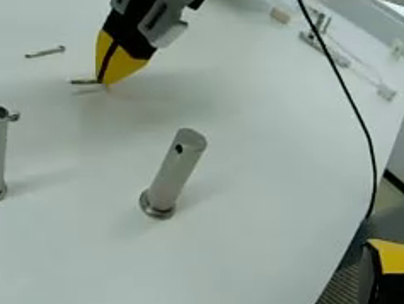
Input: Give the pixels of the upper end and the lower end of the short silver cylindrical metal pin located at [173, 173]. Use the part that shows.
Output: [195, 131] and [151, 216]
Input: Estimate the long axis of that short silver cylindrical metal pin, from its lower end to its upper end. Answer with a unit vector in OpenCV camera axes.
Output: [0.39, -0.72, -0.58]
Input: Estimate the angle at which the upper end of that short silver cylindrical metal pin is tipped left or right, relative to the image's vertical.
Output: 28° right
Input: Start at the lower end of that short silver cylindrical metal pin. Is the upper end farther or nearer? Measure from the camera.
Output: nearer
